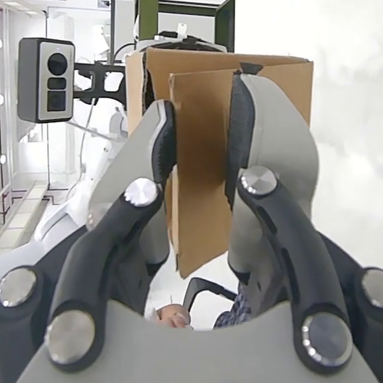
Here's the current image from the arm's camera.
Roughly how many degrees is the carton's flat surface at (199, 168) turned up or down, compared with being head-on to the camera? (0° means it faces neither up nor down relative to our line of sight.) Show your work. Normal (right, down, forward): [0.45, 0.37, -0.81]
Result: down by 21°
